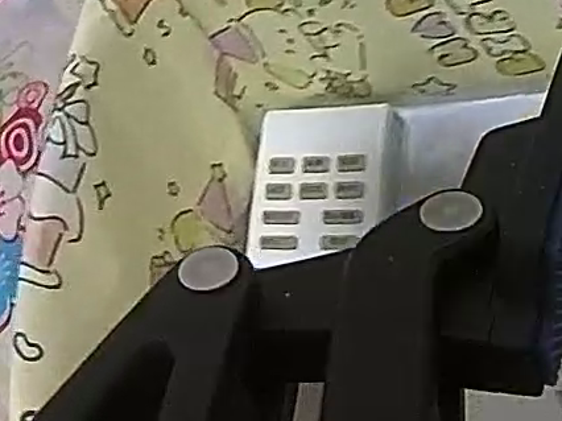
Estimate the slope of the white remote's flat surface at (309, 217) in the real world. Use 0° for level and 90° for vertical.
3 deg.
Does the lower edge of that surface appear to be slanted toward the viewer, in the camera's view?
Yes.
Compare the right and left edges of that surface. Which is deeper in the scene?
Left.
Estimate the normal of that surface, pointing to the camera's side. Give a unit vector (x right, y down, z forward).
[-0.44, -0.40, -0.80]
